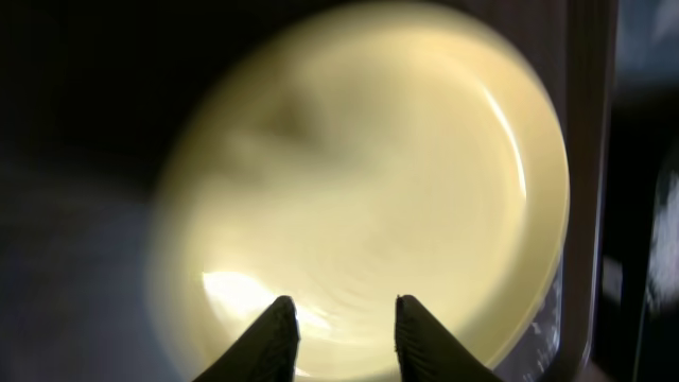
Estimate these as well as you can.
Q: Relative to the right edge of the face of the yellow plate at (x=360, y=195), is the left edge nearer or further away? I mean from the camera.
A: Nearer.
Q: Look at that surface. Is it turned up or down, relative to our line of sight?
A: Down.
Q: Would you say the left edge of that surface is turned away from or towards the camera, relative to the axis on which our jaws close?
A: Towards.
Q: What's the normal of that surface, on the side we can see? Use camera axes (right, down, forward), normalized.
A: x=0.33, y=0.25, z=-0.91
